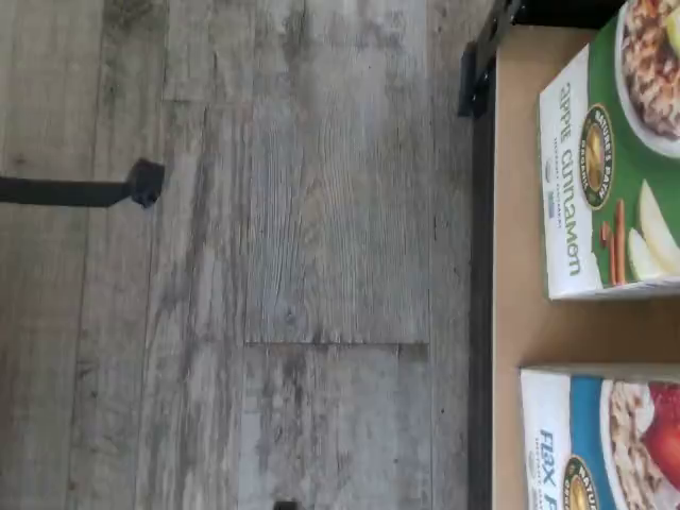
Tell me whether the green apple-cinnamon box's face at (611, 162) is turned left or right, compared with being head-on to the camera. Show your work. Normal (right, down, forward): (-1.00, 0.01, -0.04)
Result: Left
